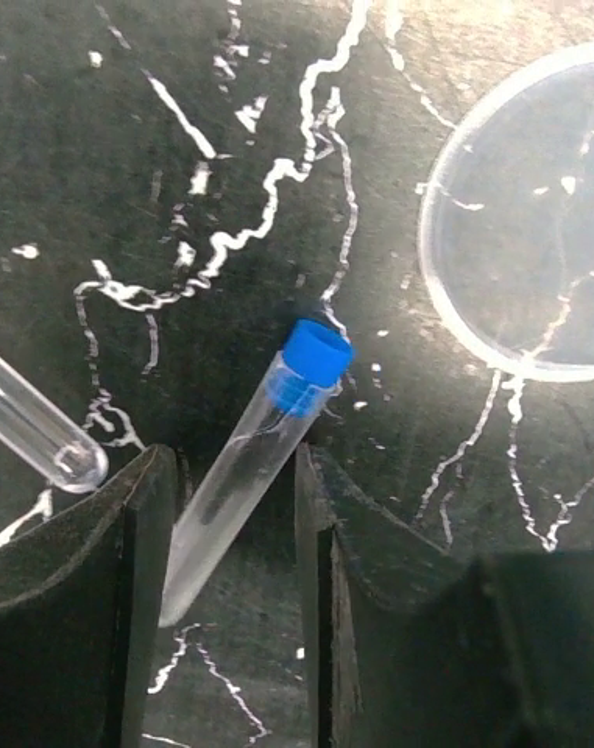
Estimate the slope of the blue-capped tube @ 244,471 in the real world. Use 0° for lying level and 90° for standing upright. 3°
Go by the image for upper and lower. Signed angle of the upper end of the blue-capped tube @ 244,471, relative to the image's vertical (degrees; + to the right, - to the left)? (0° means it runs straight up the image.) 31
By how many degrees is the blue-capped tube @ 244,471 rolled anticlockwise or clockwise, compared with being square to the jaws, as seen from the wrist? 28° clockwise
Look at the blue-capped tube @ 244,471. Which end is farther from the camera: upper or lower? lower
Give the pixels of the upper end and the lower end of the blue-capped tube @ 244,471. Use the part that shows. 329,329 and 154,621
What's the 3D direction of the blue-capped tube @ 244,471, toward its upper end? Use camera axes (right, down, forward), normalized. [0.47, -0.79, -0.39]
